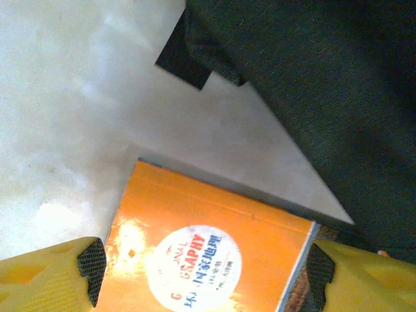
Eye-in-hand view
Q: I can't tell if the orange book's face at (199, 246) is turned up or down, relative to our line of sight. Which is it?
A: down
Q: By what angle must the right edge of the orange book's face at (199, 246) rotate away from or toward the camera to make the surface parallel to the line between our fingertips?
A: turn it 10 degrees toward the camera
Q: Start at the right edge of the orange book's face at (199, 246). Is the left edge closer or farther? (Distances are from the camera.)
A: closer
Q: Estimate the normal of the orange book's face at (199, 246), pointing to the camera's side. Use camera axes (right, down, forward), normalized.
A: [0.18, 0.15, -0.97]
